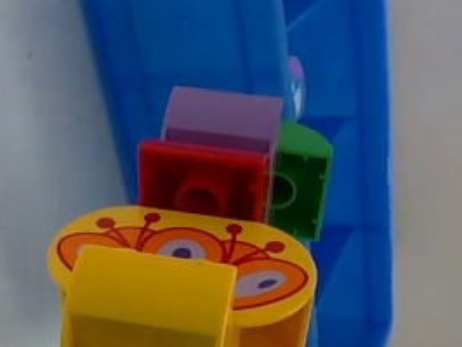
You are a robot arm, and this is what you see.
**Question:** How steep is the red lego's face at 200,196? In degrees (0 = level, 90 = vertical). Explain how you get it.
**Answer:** Normal (right, down, forward): [-0.06, 0.49, -0.87]
Up: [0.92, 0.01, -0.39]
Result: 73 deg

